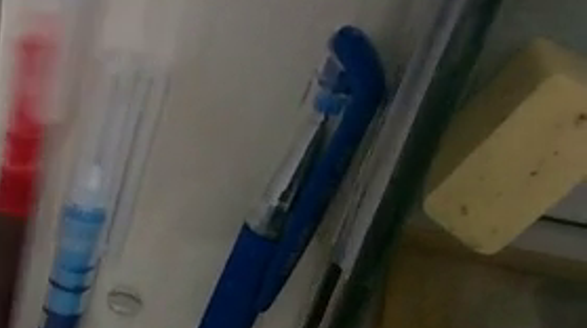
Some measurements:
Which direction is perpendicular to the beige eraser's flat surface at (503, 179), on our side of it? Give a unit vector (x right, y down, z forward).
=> x=-0.06, y=0.24, z=-0.97
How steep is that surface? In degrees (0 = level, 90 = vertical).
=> 6°
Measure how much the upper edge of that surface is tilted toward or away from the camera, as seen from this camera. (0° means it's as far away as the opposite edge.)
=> 16° toward the camera
